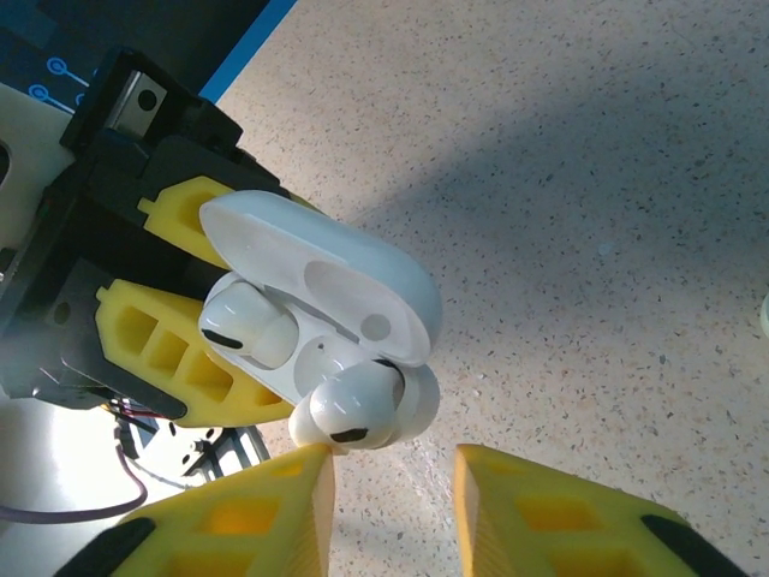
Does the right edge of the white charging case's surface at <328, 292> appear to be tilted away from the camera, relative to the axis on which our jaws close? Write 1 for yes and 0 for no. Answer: 0
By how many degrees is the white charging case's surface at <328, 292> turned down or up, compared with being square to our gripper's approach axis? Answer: 13° down
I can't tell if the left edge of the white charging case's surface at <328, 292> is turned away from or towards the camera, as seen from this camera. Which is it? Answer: away from the camera
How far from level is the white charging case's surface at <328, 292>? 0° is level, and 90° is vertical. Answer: 49°
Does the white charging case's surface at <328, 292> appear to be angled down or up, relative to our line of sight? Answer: down
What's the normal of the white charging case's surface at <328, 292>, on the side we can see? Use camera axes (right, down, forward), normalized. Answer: (-0.55, 0.53, -0.64)
